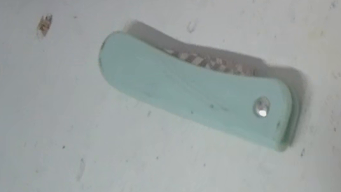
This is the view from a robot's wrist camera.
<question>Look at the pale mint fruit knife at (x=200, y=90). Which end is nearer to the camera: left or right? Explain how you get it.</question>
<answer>Ends: right (x=295, y=123); left (x=98, y=54)
Axis, left to right (right, down, forward): x=0.70, y=0.26, z=-0.66
Result: the right end</answer>
